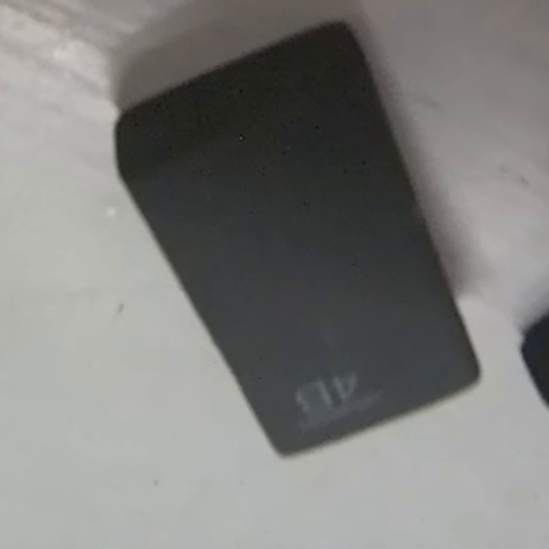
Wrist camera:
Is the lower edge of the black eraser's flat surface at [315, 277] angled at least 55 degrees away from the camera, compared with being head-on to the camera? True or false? false
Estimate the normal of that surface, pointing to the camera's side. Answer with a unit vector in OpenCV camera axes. [0.18, 0.70, -0.69]
